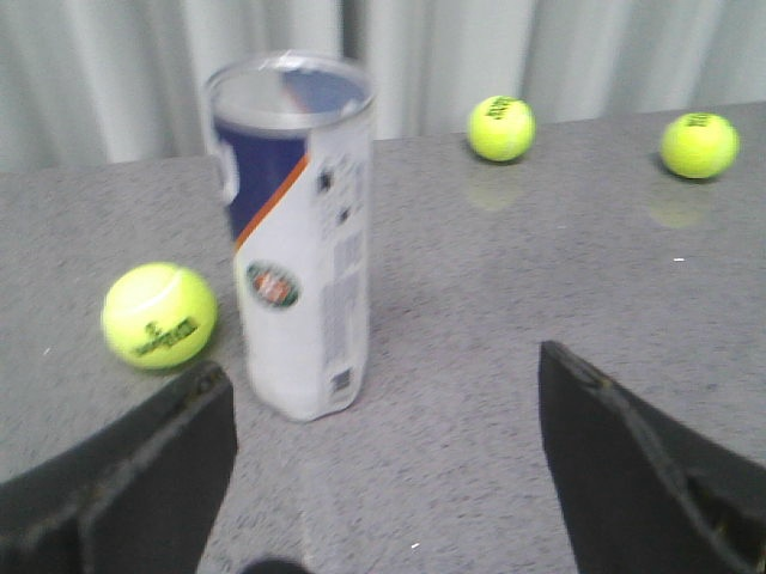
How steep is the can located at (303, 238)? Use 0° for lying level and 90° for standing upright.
89 degrees

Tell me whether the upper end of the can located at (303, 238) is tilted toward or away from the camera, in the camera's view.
Toward

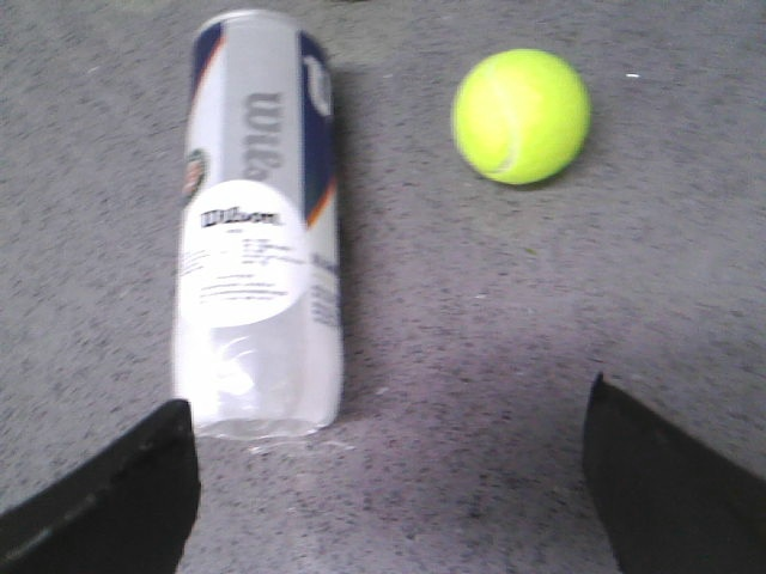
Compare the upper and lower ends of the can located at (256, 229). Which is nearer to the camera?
Lower

